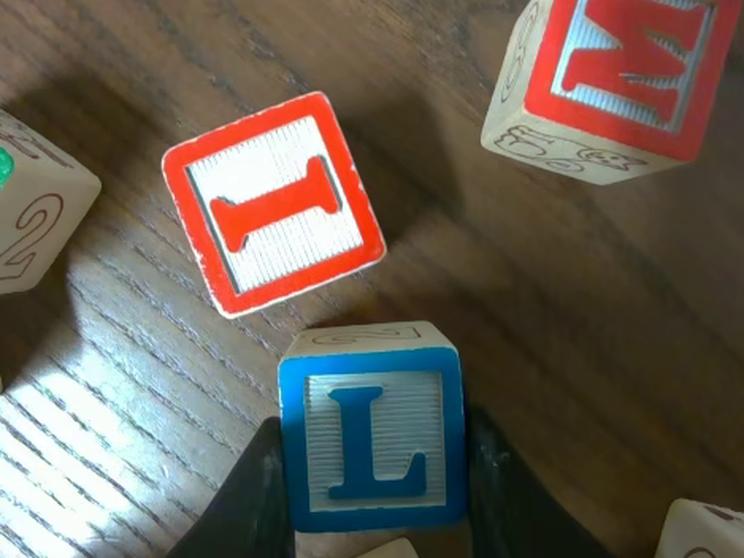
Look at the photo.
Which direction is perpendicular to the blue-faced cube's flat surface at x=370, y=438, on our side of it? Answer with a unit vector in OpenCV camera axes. x=0.04, y=0.00, z=-1.00
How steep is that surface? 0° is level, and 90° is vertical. 3 deg
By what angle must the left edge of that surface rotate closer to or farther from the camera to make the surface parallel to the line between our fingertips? turn it 1 deg farther from the camera
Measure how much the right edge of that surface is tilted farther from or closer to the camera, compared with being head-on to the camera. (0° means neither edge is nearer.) 2 deg farther from the camera
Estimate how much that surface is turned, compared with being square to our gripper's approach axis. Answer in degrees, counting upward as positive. 26
